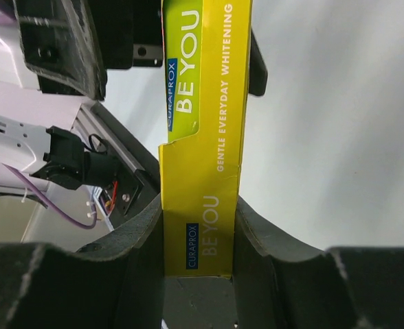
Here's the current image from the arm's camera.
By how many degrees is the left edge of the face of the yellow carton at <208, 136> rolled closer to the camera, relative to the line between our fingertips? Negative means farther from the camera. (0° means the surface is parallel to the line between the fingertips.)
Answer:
-1
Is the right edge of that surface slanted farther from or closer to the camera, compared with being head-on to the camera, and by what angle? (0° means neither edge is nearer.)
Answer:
0°
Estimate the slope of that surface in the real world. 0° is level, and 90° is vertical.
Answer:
50°
